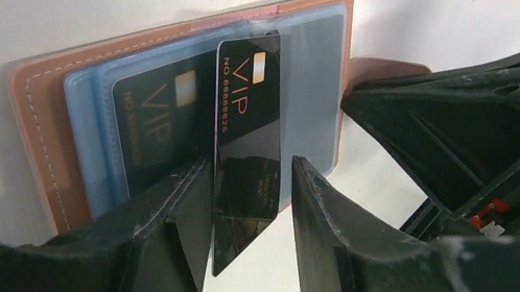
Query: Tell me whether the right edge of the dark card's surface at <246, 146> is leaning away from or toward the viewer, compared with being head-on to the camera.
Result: away from the viewer
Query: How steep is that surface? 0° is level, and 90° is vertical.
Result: 7 degrees
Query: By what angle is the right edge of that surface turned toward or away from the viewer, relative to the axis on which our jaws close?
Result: 54 degrees away from the viewer
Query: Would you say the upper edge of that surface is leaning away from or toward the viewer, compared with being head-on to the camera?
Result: toward the viewer
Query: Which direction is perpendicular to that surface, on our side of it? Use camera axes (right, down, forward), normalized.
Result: x=0.80, y=0.25, z=-0.55
